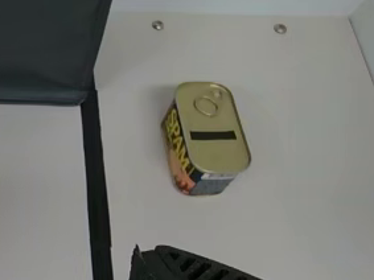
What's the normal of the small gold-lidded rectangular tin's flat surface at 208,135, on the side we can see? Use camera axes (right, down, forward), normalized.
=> [0.31, -0.56, -0.77]
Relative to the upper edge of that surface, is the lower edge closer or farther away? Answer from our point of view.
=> closer
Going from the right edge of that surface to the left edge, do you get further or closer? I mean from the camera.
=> closer
